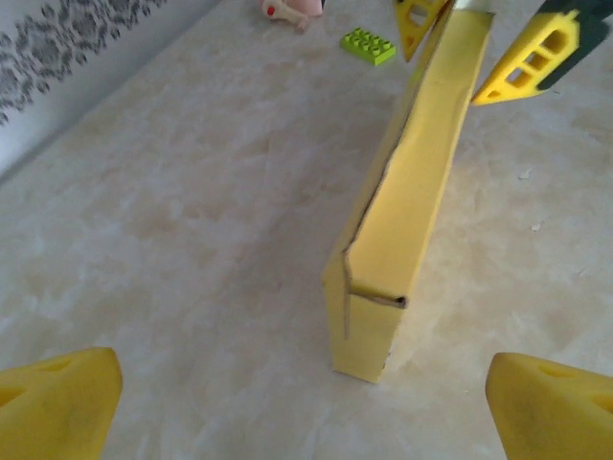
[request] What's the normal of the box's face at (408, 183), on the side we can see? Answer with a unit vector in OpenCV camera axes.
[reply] [0.06, -0.52, -0.85]
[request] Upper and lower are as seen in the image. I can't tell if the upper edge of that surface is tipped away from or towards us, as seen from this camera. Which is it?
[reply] away from us
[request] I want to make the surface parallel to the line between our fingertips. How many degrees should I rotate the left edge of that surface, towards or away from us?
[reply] turn it 3 degrees away from us
